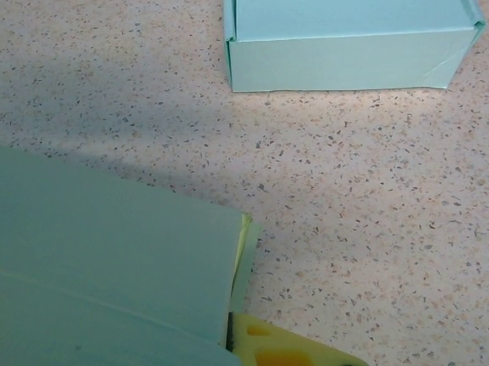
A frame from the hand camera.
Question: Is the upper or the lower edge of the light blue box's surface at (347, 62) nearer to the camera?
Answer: upper

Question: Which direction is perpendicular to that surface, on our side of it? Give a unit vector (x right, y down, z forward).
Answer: (0.00, 0.80, -0.60)

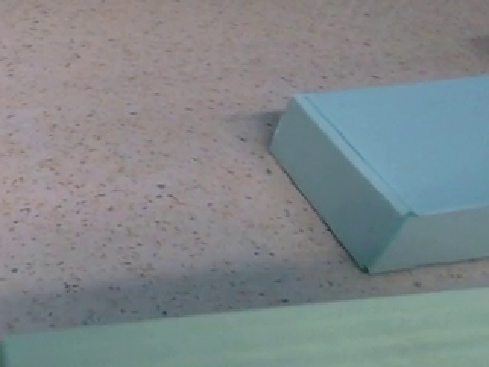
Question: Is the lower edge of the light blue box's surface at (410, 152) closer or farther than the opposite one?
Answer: closer

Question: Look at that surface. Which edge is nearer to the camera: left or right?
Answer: left

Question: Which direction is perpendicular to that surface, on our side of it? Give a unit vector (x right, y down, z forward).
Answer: (0.31, -0.73, -0.61)

